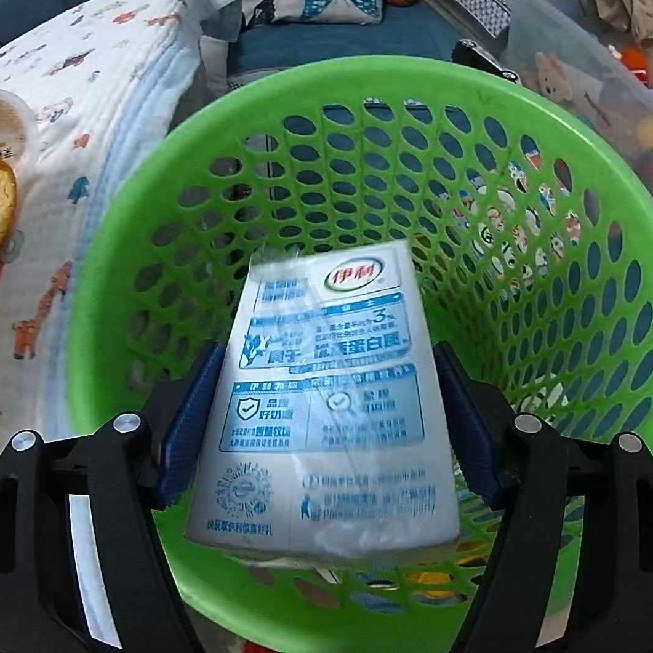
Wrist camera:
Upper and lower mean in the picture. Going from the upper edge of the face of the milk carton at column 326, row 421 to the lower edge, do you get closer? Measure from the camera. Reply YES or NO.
YES
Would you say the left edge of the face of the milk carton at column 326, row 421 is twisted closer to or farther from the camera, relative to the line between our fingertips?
Farther from the camera
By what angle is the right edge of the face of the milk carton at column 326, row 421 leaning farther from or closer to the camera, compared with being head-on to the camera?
12° closer to the camera
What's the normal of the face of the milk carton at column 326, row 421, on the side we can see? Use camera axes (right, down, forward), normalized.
[-0.18, -0.61, -0.77]
